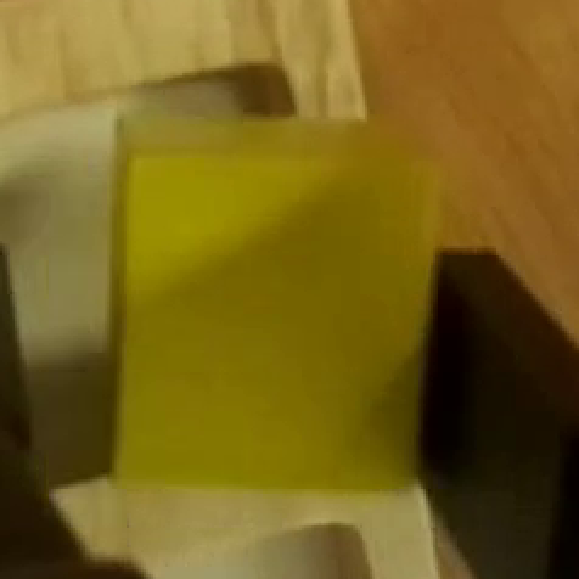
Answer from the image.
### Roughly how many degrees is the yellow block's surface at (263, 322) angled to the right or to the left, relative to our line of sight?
Right by 4 deg.

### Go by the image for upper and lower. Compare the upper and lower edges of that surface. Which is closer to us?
Upper.

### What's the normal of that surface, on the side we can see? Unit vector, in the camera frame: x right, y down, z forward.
x=0.08, y=0.36, z=-0.93

